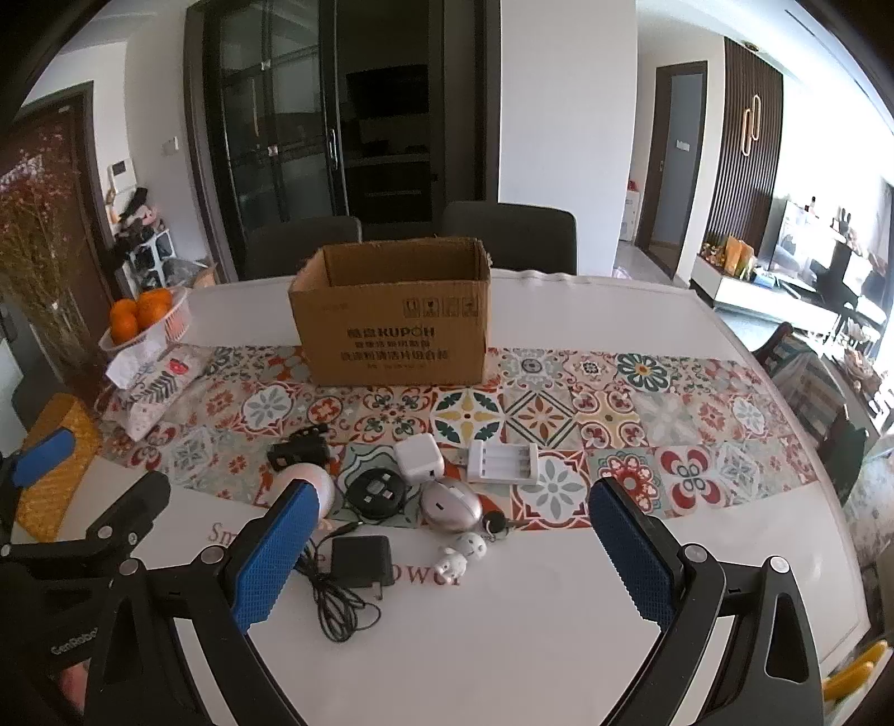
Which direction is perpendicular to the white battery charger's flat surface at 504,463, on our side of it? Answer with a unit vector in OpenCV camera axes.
(-0.05, -0.78, -0.62)

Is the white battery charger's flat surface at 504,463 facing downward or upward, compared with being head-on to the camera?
Upward.

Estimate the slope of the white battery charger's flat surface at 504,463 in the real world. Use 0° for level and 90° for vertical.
1 deg.

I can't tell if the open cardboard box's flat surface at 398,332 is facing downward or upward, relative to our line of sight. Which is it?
Downward.

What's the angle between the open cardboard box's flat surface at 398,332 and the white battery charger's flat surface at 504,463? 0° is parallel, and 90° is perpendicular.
88 deg.

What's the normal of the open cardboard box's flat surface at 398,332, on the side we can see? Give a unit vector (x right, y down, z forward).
(-0.01, 0.65, -0.76)

